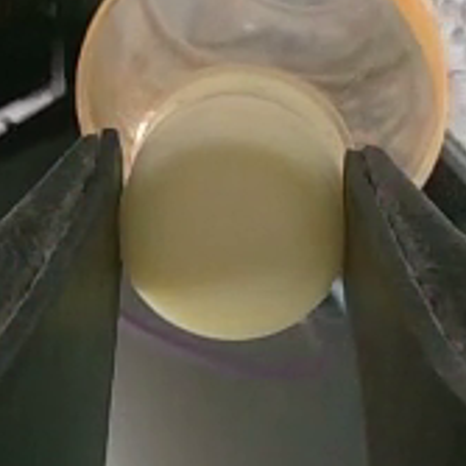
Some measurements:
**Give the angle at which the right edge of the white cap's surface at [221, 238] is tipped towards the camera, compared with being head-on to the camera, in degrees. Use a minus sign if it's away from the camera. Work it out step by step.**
Normal (right, down, forward): x=-0.01, y=0.47, z=-0.88
Result: 1

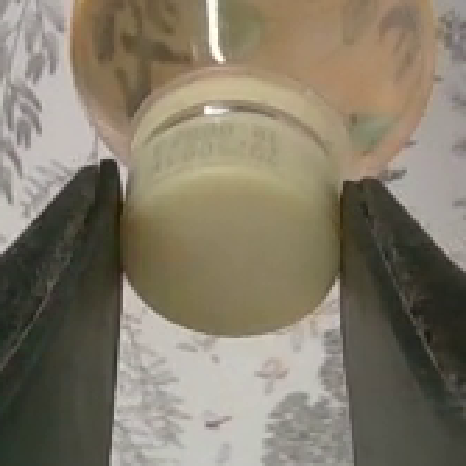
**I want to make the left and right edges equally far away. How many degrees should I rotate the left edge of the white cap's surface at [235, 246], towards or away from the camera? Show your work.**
Normal (right, down, forward): x=0.01, y=0.57, z=-0.82
Result: Turn it away from the camera by 1°.

